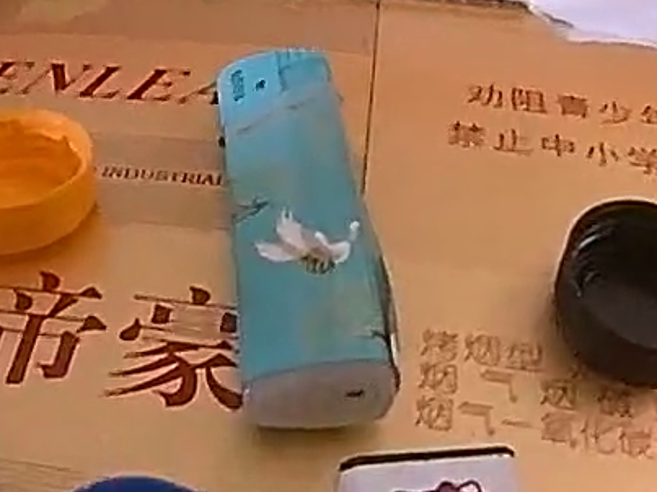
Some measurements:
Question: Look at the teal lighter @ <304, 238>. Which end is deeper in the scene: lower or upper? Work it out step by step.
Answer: Ends: lower <333, 426>; upper <270, 50>
Axis, upper to lower (right, down, forward): x=0.13, y=0.69, z=-0.71
Result: The upper end

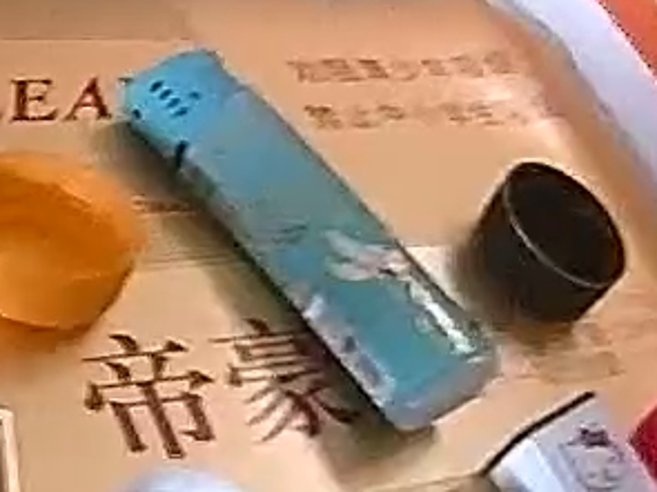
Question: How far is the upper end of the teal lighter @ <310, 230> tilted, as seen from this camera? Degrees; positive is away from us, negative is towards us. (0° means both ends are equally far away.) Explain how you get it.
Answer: Ends: upper <149, 58>; lower <463, 407>
Axis, lower to upper (right, down, forward): x=-0.63, y=-0.67, z=0.39
Result: 25

